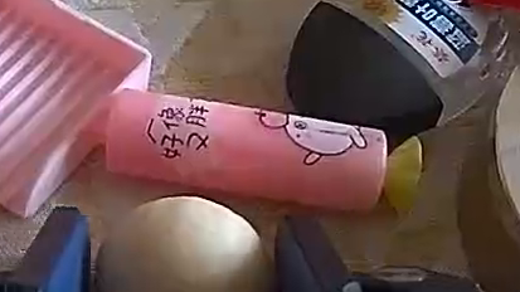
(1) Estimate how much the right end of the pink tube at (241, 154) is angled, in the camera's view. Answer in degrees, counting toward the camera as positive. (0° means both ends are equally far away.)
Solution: -1
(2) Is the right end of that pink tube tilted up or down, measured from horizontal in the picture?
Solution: down
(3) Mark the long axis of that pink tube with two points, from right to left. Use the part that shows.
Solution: (389, 179) and (94, 126)
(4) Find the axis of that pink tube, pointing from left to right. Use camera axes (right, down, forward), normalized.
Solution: x=0.98, y=0.18, z=0.04
